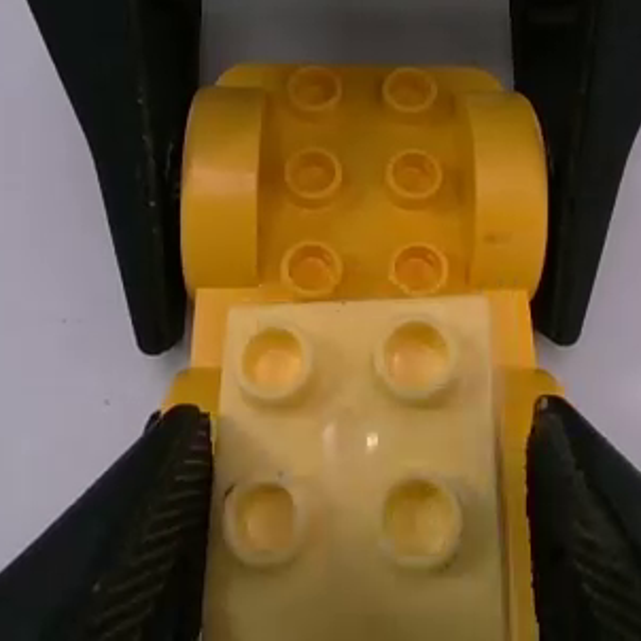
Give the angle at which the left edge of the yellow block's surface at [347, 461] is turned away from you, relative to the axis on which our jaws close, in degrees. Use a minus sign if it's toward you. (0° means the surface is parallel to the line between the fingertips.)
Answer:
2
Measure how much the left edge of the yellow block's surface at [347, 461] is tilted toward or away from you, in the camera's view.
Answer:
4 degrees away from me.
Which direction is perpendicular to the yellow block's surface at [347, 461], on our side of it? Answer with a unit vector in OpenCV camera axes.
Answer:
[-0.10, -0.18, -0.98]
